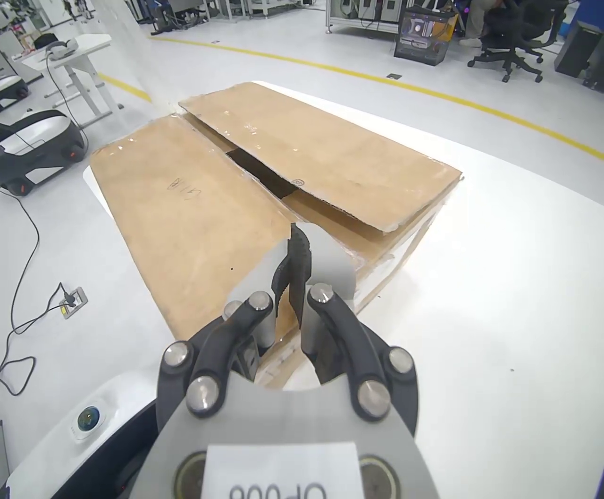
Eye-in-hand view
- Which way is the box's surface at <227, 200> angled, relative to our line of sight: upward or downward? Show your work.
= Normal (right, down, forward): [-0.09, -0.50, -0.86]
Result: up
